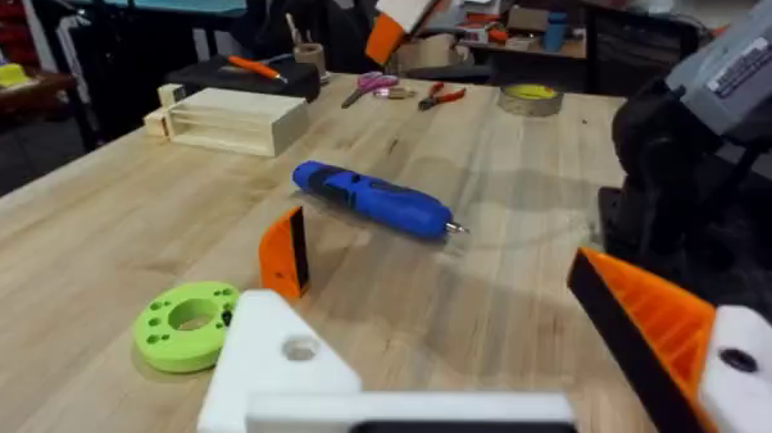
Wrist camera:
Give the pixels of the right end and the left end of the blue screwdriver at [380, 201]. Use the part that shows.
[467, 233] and [294, 169]
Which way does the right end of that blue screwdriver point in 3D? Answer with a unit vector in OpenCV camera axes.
[0.81, 0.32, -0.50]
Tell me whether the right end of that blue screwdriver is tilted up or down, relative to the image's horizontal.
Down
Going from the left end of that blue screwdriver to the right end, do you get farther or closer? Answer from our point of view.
Closer
